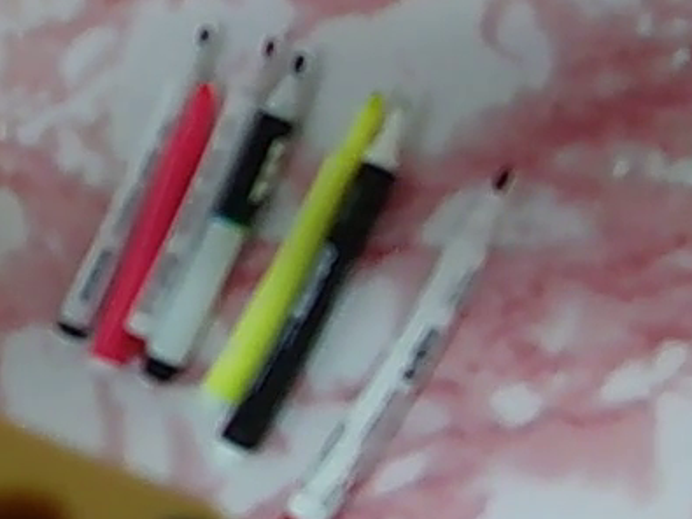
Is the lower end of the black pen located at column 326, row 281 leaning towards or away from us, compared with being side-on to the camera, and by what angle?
0 degrees
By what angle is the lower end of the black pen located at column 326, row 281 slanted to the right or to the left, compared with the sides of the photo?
26 degrees to the left
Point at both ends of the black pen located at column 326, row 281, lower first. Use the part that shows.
column 237, row 447 and column 404, row 109
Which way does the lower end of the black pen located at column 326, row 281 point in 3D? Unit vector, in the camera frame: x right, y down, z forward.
[-0.42, 0.91, -0.03]
